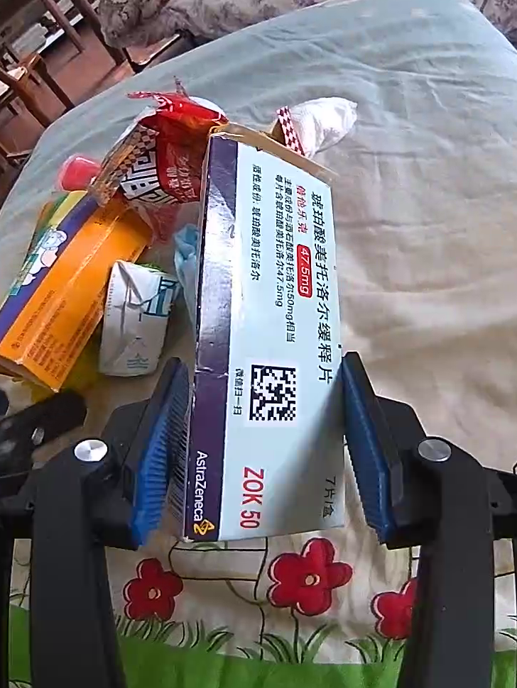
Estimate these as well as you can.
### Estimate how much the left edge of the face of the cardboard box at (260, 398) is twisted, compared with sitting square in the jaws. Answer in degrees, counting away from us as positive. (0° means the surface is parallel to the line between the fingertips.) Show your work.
Normal (right, down, forward): (0.51, -0.08, -0.86)
Line between the fingertips: (1.00, 0.00, -0.01)
Result: -31

